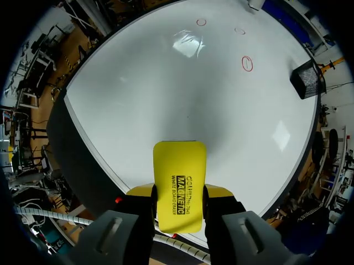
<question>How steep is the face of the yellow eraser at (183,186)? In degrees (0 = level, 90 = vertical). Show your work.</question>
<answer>Normal (right, down, forward): (-0.01, -0.11, -0.99)
Up: (-0.05, -0.04, -1.00)
Result: 5 degrees</answer>
